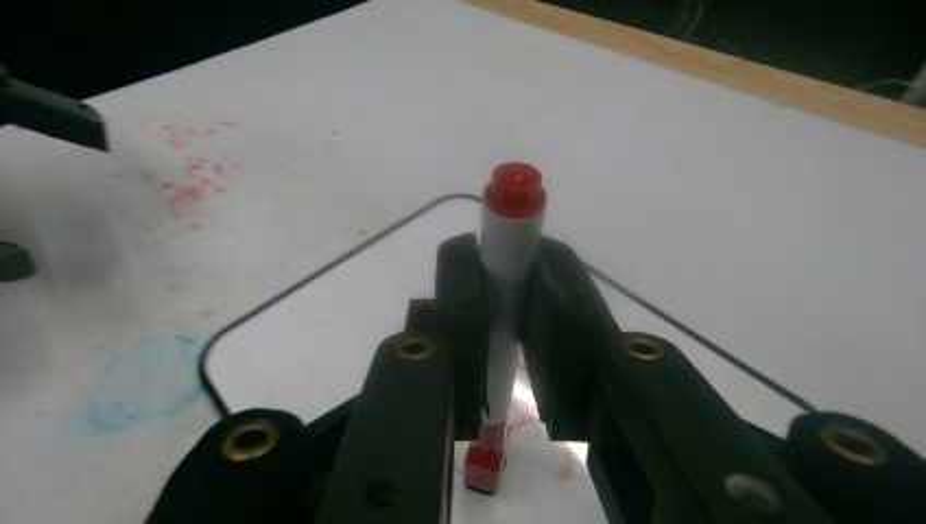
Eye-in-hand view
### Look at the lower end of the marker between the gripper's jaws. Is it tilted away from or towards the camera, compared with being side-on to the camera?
Away

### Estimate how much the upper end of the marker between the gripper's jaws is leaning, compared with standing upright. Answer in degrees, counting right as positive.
3

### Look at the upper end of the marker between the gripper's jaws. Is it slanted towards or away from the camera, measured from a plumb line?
Away

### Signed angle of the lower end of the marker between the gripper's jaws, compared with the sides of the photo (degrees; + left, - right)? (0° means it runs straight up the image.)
6

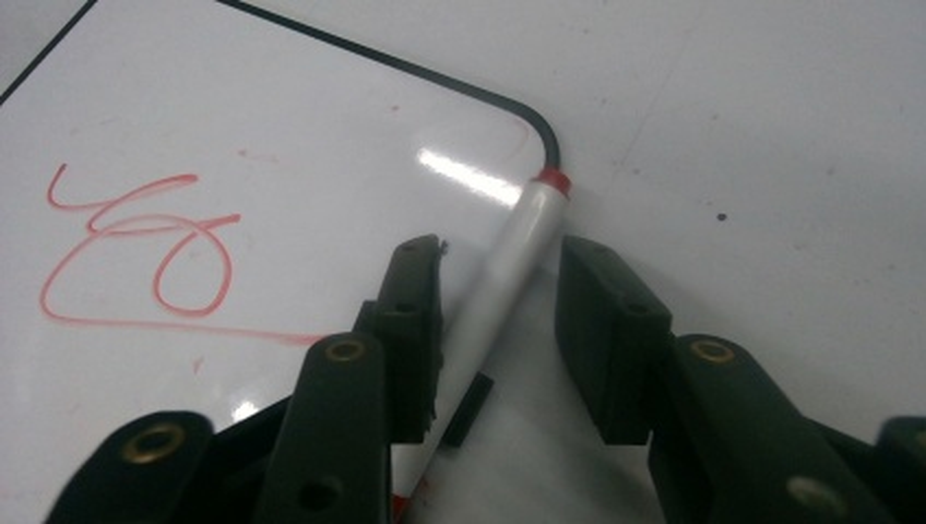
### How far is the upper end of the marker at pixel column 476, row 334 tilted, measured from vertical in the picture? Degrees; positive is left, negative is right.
-26

